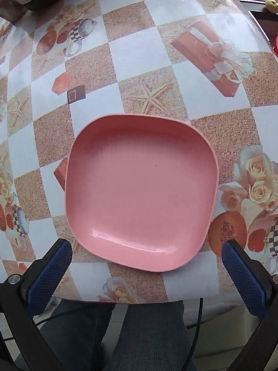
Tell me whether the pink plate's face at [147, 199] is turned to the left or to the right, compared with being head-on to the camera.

left

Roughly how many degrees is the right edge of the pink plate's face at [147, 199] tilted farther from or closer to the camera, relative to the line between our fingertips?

closer by 12°

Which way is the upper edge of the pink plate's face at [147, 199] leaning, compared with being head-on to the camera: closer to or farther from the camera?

closer

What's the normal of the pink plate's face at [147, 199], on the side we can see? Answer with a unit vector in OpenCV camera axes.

x=-0.24, y=0.09, z=-0.97

